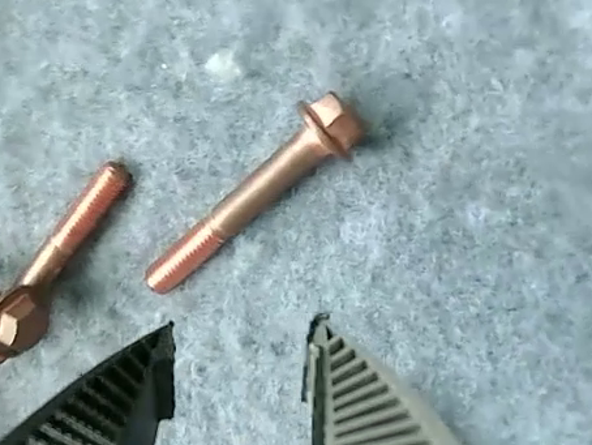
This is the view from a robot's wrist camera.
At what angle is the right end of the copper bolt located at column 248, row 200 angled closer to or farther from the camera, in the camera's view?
17° closer to the camera.
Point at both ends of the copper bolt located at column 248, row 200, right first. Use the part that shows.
column 351, row 108 and column 150, row 287
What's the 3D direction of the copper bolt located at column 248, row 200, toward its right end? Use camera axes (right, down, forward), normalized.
x=0.74, y=-0.63, z=-0.24
